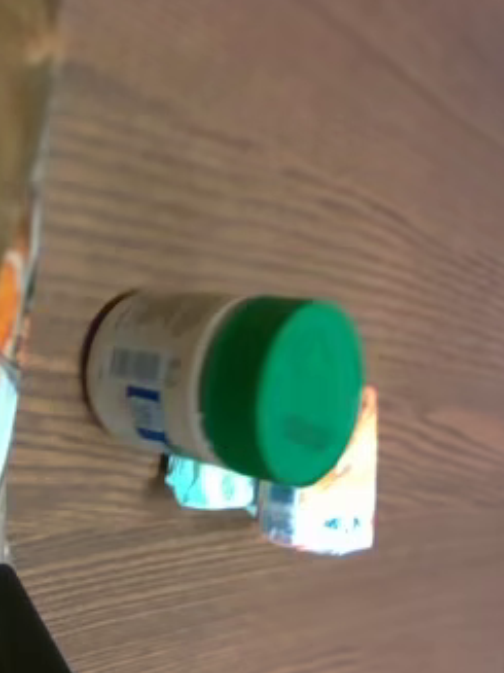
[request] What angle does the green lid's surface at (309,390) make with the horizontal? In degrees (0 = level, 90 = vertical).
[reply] 2°.
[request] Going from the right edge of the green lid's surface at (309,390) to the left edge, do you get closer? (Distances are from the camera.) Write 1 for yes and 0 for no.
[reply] 1
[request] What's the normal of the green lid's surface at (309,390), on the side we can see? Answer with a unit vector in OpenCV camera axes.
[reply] (0.81, 0.07, -0.59)
